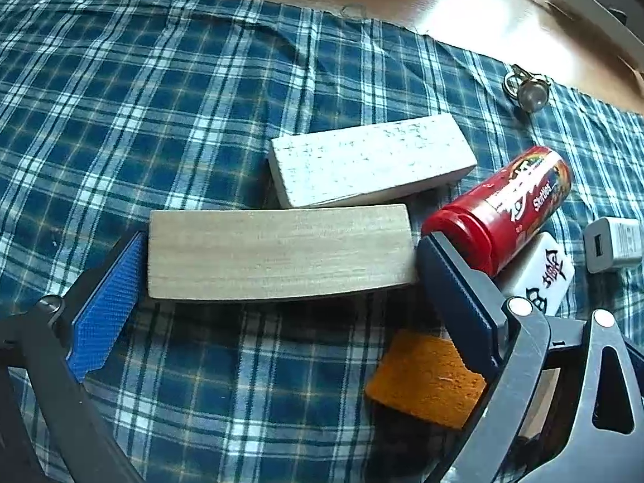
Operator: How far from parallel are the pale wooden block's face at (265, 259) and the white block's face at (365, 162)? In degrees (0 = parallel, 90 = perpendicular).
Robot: 5 degrees
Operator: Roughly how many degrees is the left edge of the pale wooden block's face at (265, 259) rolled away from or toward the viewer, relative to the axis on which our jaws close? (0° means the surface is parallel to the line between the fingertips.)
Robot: 3 degrees toward
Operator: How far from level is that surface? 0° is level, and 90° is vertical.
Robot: 4 degrees
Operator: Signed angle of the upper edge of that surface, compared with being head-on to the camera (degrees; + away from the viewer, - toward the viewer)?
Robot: 11
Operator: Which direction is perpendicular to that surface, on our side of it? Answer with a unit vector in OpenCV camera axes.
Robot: (0.17, -0.25, -0.95)
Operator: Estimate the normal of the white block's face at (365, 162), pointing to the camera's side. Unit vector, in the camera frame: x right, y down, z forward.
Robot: (0.22, -0.31, -0.93)
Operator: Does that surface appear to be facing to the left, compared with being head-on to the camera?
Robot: no
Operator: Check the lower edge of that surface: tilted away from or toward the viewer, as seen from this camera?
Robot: toward
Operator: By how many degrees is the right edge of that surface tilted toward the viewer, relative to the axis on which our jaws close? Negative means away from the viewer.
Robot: -6
